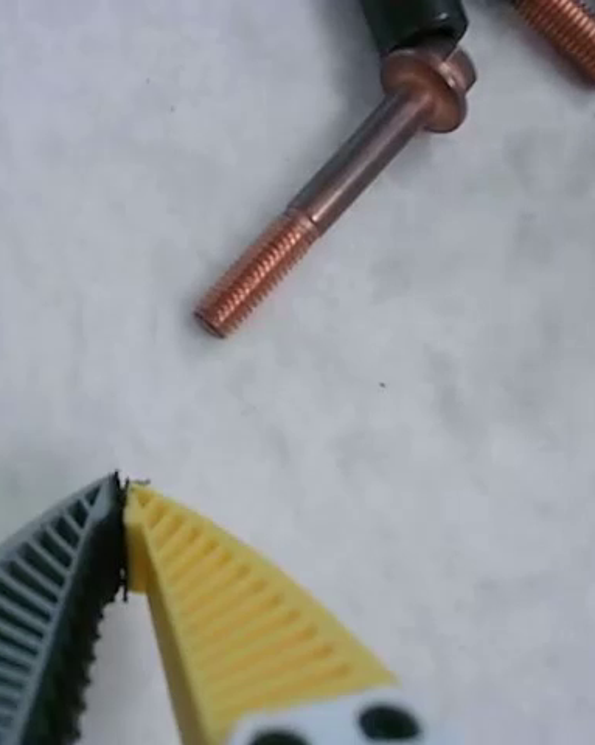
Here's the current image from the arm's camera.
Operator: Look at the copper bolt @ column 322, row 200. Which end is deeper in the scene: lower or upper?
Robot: Upper
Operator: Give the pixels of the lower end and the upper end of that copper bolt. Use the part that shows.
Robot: column 206, row 329 and column 460, row 48
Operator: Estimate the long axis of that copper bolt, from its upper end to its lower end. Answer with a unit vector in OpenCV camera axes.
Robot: x=-0.64, y=0.74, z=-0.19
